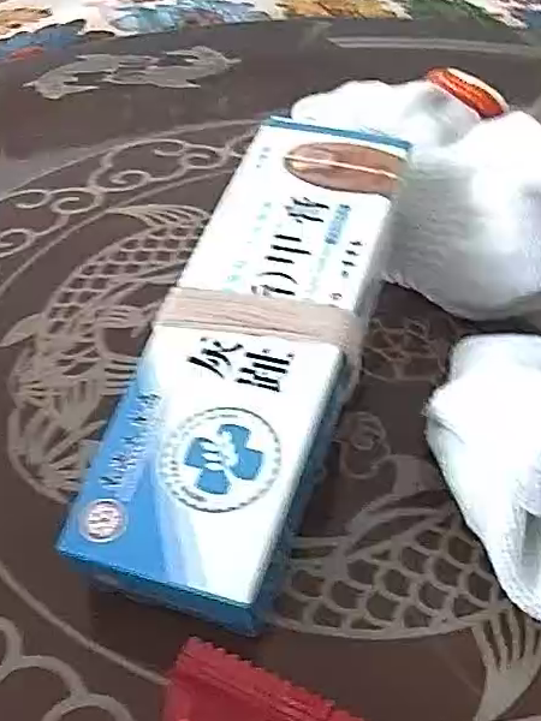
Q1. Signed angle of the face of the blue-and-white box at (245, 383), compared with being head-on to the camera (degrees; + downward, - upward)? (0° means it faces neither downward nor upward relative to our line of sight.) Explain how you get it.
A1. Normal (right, down, forward): x=-0.07, y=-0.58, z=-0.81
Result: -34

